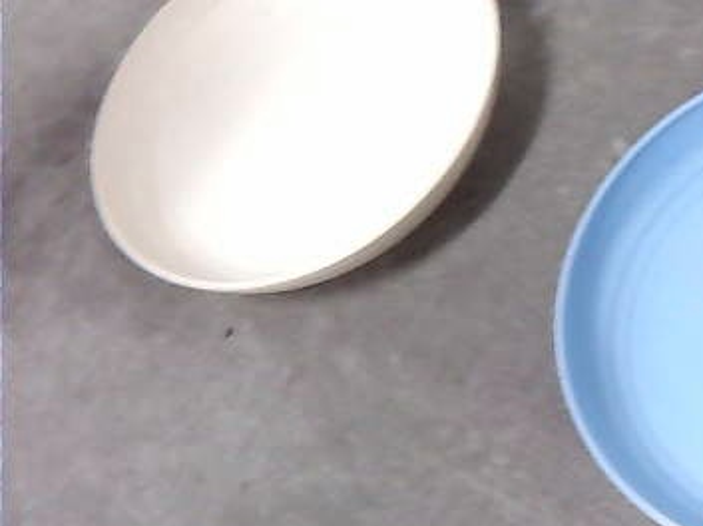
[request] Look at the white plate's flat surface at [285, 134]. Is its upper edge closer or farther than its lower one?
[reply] farther
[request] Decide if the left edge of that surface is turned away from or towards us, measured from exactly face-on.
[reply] away
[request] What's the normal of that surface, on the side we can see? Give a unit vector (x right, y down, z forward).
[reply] [-0.52, -0.51, -0.69]
